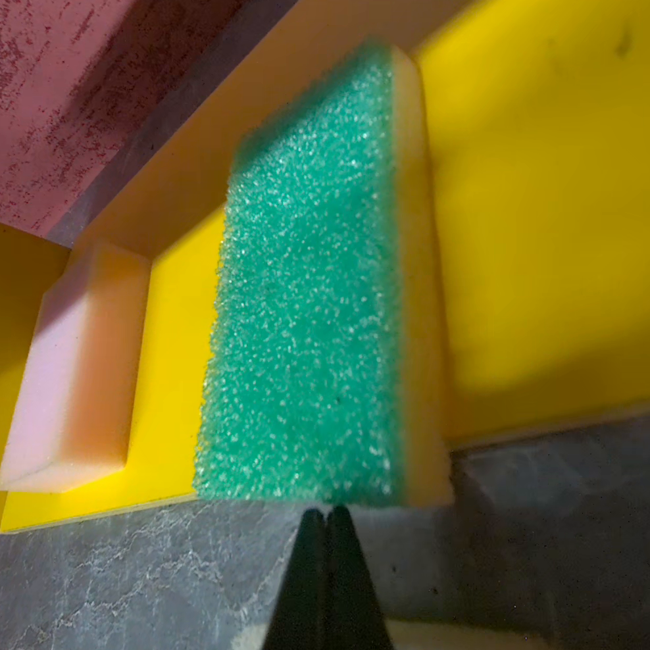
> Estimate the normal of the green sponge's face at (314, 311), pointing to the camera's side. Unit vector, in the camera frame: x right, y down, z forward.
(-0.65, -0.23, -0.72)
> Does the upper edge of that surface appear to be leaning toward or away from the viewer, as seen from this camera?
Away
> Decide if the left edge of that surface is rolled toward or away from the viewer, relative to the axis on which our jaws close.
Away
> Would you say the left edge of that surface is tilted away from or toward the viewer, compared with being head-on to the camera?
Away
